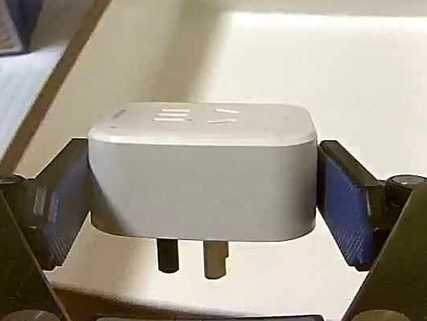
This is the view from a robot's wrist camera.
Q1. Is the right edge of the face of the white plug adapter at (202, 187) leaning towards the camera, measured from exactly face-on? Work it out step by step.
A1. Normal (right, down, forward): [-0.12, 0.38, -0.92]
Result: yes

